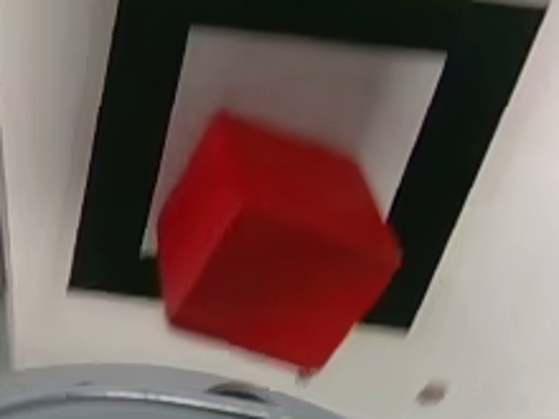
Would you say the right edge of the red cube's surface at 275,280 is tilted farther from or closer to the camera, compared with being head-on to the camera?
Farther.
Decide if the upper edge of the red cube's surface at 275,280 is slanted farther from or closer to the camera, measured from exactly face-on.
Closer.
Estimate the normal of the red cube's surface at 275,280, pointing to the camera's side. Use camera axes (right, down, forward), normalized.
x=0.14, y=0.60, z=-0.79
